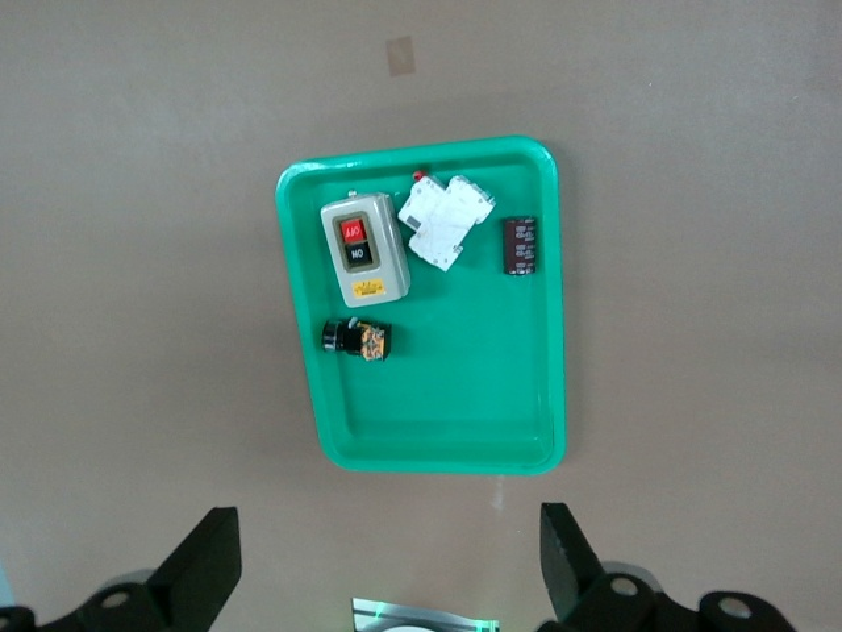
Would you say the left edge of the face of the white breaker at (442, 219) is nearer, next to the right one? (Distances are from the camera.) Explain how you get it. Normal (right, down, forward): (-0.22, 0.29, -0.93)
Result: No
